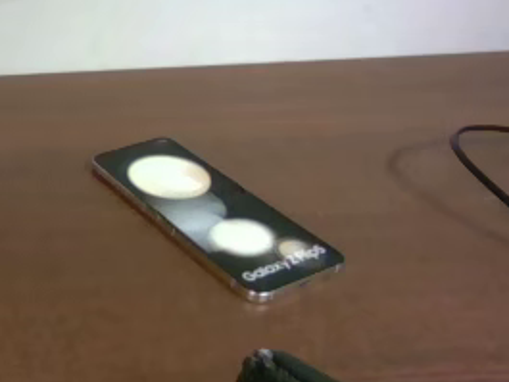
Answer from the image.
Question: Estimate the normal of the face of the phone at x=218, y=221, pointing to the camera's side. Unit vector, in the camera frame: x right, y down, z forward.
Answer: (0.18, -0.83, -0.54)

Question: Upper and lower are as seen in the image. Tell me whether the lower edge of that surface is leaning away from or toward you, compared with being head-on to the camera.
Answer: toward

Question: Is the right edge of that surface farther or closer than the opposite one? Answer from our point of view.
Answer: farther

